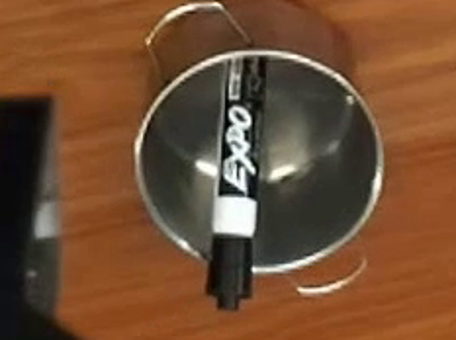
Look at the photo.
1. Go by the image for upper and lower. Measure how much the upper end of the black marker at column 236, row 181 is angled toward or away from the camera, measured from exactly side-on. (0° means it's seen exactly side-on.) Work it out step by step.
Ends: upper column 245, row 56; lower column 227, row 310
Axis, lower to upper (right, down, forward): [0.07, -0.98, 0.16]
Result: 9 degrees away
